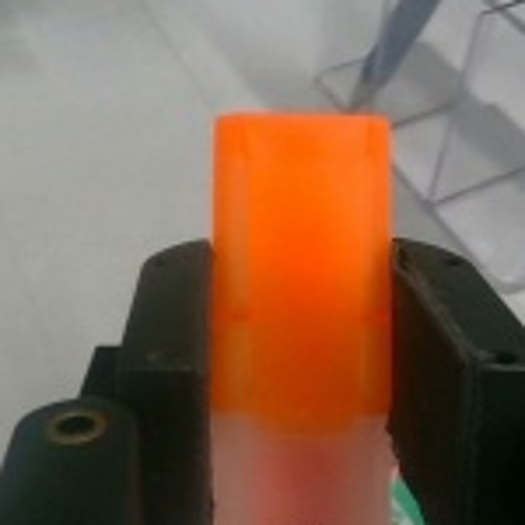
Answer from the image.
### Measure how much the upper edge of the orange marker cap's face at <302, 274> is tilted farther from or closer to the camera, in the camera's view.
2 deg farther

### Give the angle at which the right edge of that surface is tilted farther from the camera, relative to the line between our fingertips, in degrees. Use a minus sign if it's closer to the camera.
-1

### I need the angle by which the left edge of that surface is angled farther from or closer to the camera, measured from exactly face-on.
5 deg closer

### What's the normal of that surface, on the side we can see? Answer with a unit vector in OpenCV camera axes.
x=0.04, y=-0.05, z=-1.00

